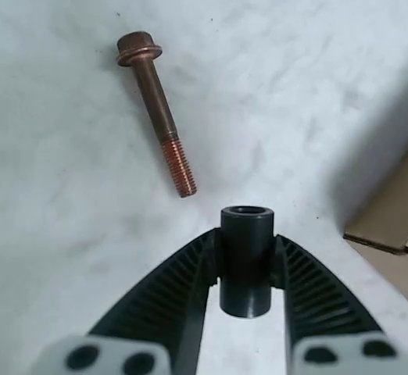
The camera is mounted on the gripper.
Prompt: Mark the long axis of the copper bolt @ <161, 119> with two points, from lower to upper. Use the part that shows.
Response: <189, 195> and <130, 33>

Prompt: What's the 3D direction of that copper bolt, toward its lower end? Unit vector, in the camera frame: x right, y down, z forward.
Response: [0.33, 0.94, 0.04]

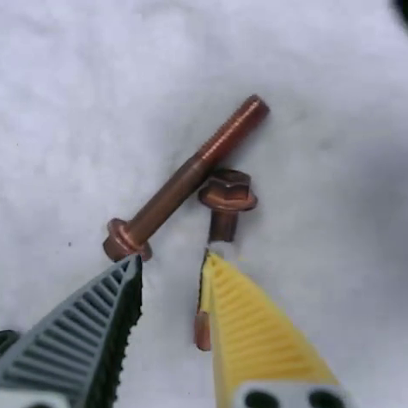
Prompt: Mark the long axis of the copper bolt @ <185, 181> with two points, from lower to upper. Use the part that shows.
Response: <111, 258> and <262, 100>

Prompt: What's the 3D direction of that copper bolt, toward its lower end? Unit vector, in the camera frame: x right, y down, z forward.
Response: [-0.69, 0.70, 0.16]

